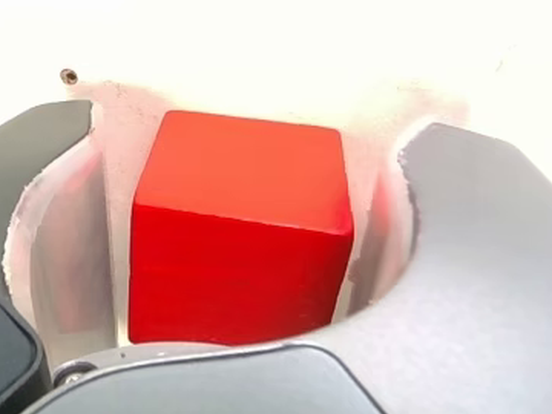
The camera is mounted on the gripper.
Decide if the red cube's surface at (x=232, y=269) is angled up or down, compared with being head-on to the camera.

Down

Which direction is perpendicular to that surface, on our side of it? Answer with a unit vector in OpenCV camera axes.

[0.00, 0.57, -0.82]

